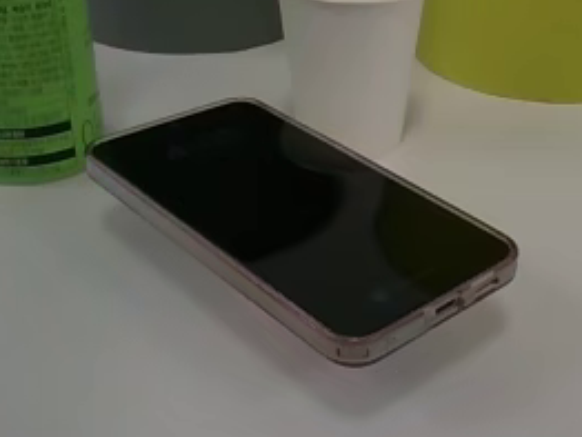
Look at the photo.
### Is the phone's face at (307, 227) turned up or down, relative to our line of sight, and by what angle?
up by 58 degrees

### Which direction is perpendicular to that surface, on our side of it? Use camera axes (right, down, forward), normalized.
[-0.03, -0.85, -0.52]

